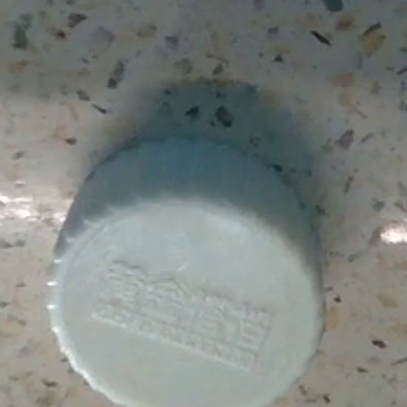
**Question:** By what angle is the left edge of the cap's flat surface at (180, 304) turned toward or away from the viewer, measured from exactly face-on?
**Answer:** 6 degrees away

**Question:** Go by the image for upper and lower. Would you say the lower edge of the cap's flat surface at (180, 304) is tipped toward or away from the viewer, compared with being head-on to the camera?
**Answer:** away

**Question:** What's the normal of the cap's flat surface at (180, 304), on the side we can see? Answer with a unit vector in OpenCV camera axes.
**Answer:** x=-0.05, y=0.50, z=-0.87

